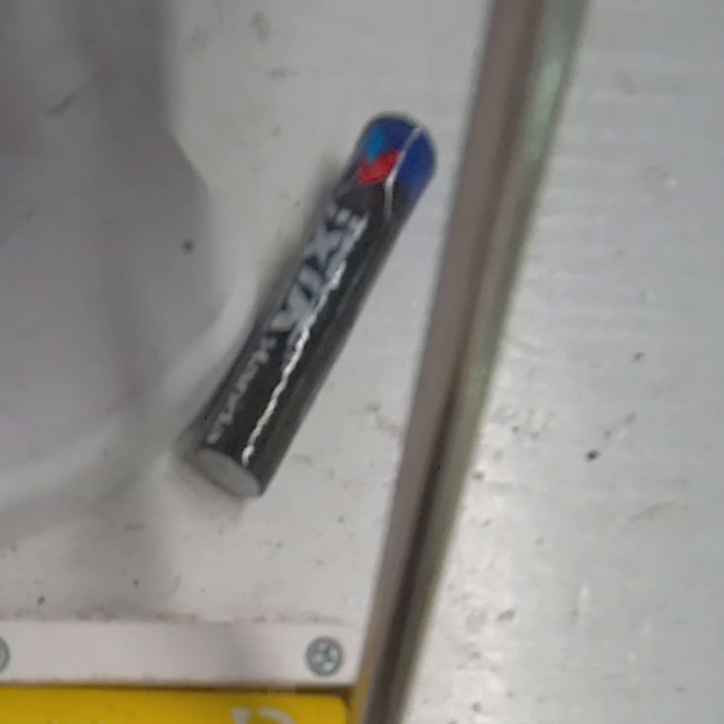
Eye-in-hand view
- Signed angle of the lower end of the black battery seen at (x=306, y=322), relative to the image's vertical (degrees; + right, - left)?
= -27
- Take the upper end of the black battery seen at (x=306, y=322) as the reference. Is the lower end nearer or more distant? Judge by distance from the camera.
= nearer
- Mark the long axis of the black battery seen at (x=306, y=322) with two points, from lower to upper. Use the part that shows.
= (x=223, y=487) and (x=409, y=119)
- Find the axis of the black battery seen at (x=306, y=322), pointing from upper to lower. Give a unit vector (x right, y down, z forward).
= [-0.40, 0.78, -0.49]
